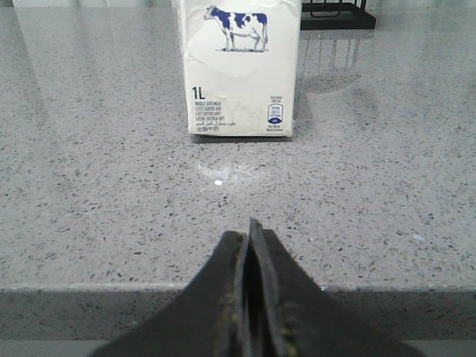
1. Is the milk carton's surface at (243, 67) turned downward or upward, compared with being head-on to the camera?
down
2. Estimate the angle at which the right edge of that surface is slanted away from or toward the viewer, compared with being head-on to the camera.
1 degree away
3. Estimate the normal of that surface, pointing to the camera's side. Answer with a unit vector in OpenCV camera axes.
x=0.01, y=0.51, z=-0.86
